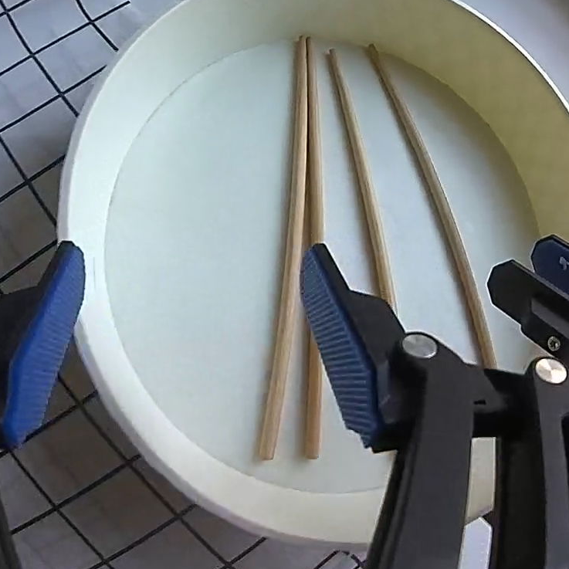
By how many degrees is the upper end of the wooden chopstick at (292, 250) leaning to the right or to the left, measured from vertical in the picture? 5 degrees right
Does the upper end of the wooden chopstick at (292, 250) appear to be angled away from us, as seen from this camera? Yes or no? Yes
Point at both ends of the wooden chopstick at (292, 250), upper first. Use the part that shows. (302, 37) and (267, 460)
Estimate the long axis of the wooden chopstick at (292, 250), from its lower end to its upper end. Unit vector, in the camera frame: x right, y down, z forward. (0.08, -0.98, 0.18)
